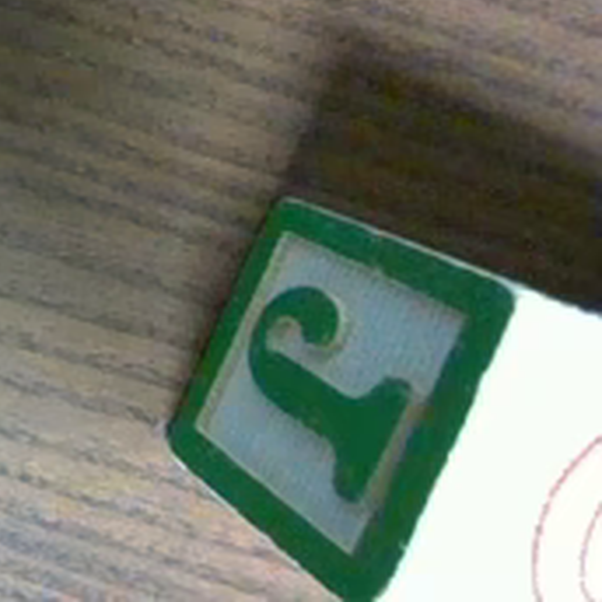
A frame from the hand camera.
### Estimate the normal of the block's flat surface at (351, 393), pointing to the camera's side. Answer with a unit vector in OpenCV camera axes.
x=-0.73, y=-0.27, z=-0.62

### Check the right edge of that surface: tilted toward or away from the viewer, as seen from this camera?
toward

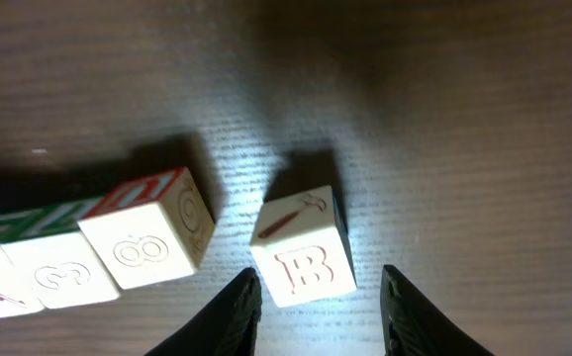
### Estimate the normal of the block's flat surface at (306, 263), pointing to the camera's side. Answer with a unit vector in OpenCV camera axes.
x=-0.06, y=0.36, z=-0.93

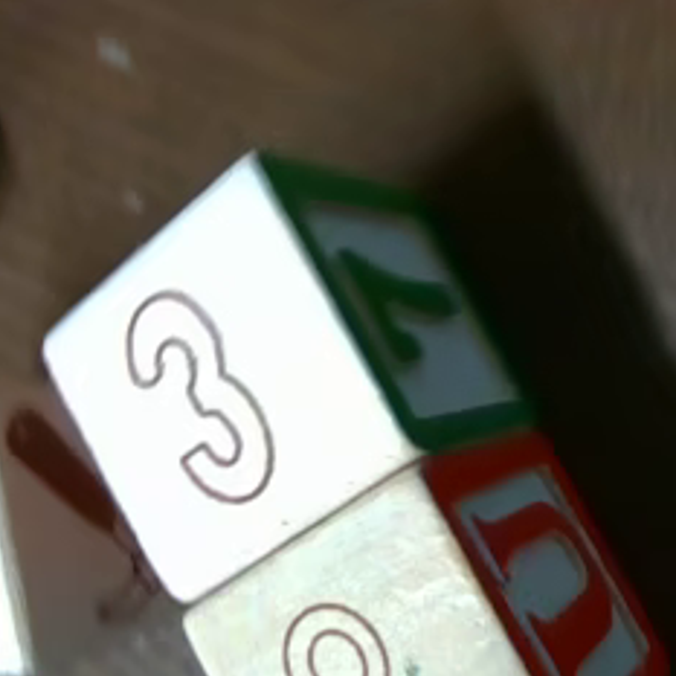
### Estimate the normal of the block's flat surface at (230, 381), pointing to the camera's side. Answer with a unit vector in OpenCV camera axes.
x=-0.54, y=0.01, z=-0.84

